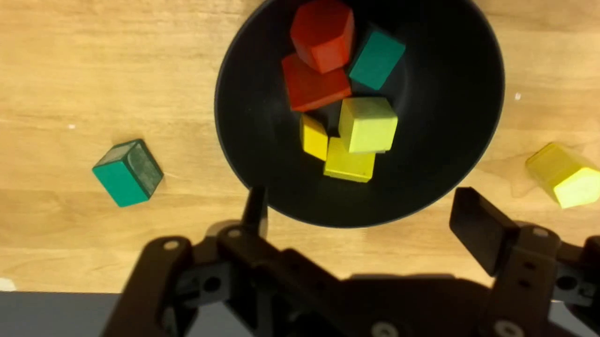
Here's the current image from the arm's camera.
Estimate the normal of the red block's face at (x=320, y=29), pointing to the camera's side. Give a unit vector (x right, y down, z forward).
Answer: [-0.23, -0.37, -0.90]
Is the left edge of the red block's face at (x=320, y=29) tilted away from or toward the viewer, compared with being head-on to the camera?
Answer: away
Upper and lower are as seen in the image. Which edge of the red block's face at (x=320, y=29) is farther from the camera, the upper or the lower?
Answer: upper
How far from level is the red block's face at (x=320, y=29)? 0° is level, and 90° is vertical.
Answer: 57 degrees
